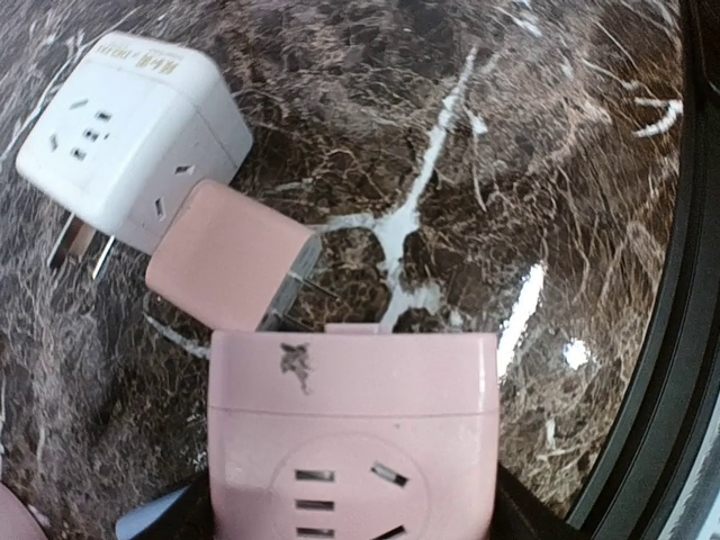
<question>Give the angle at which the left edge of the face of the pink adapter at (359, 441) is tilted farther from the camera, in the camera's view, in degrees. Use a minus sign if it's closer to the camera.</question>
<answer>1</answer>
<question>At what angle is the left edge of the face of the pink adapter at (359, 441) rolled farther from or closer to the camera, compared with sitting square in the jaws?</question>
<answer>1 deg farther.</answer>
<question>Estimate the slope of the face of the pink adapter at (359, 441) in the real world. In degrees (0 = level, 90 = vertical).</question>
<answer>2 deg.</answer>
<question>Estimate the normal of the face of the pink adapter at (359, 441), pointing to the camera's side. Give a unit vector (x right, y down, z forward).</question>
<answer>[-0.01, -0.17, -0.98]</answer>
